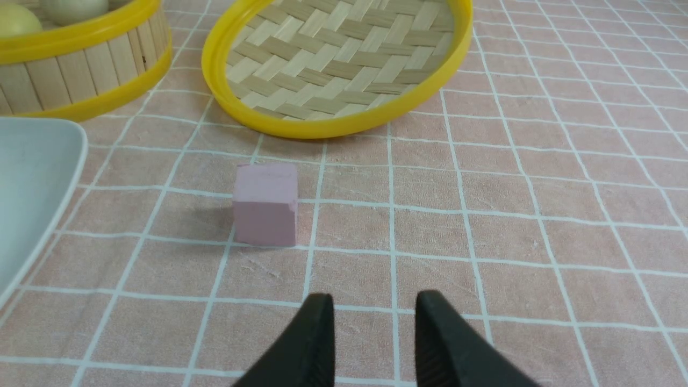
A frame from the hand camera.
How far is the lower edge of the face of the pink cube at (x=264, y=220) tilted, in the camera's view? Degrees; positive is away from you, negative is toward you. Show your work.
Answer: Normal (right, down, forward): x=0.01, y=0.65, z=-0.76
Result: 44
